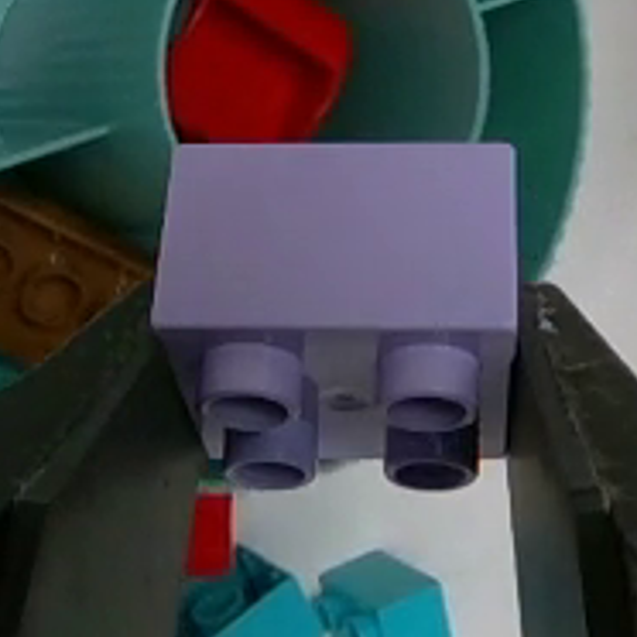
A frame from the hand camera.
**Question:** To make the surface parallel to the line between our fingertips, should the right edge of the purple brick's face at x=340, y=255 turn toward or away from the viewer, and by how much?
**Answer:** Turn it away from the viewer by 2 degrees.

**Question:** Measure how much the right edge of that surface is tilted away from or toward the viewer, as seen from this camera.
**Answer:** Toward by 5 degrees.

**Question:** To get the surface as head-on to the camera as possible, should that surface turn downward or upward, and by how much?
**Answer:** Turn it down by 26 degrees.

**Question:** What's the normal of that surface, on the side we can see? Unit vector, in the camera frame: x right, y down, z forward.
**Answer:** x=-0.09, y=-0.40, z=-0.91

